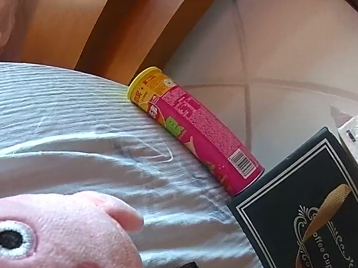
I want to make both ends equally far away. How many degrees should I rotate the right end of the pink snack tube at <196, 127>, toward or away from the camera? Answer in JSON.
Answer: {"turn": "away", "degrees": 7}
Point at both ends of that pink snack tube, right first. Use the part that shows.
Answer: <251, 184> and <134, 78>
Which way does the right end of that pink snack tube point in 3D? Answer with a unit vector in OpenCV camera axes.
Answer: (0.73, 0.67, -0.14)
